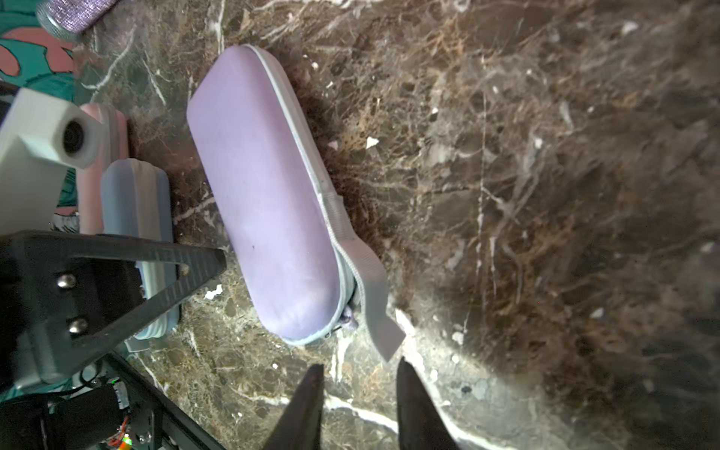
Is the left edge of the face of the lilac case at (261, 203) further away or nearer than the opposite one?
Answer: further away
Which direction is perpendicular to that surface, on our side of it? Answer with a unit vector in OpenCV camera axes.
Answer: [-0.54, 0.03, -0.84]
